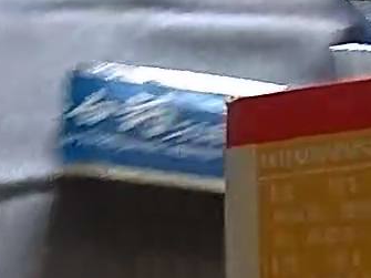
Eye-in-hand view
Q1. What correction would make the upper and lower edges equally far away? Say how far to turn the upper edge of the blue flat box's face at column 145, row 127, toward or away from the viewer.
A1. Turn it 38° toward the viewer.

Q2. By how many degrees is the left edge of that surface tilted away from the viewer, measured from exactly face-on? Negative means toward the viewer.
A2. -1

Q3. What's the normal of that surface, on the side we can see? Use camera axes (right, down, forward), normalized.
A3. [0.06, -0.61, -0.79]

